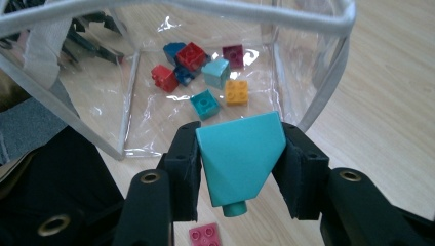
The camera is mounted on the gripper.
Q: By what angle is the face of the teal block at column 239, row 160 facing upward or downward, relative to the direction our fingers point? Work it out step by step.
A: Normal (right, down, forward): (-0.01, -0.14, -0.99)
Fingers: (-0.01, -0.31, 0.95)
Result: Upward by 26°
